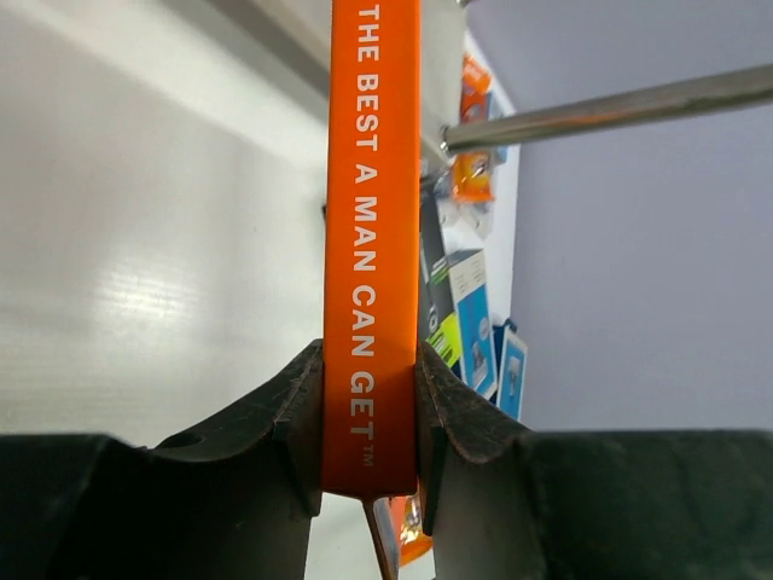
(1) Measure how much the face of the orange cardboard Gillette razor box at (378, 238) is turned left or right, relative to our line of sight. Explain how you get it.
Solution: Normal (right, down, forward): x=-0.10, y=-0.13, z=-0.99
Result: left by 7°
